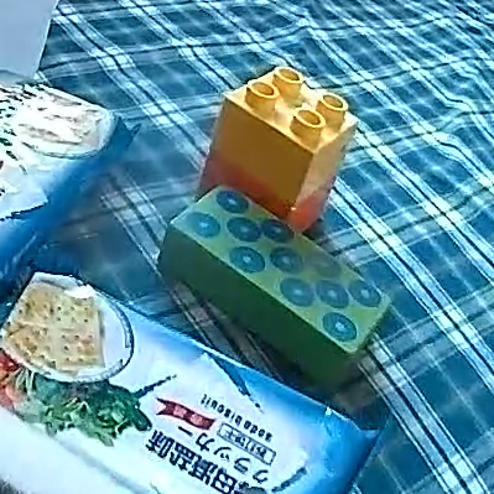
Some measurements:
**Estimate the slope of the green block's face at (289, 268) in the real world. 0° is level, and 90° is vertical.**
0 deg

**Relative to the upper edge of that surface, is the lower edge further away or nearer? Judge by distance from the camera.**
Nearer

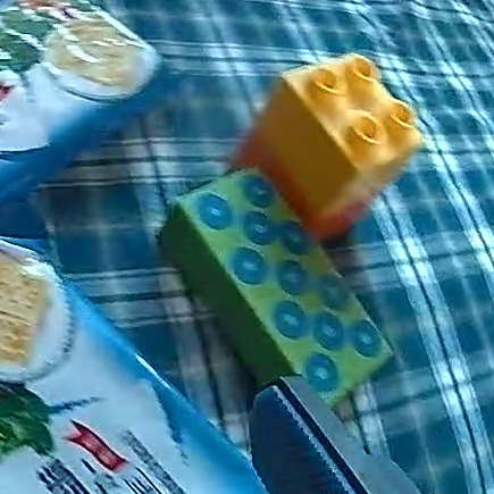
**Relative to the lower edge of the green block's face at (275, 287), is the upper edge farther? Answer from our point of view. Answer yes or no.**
Yes

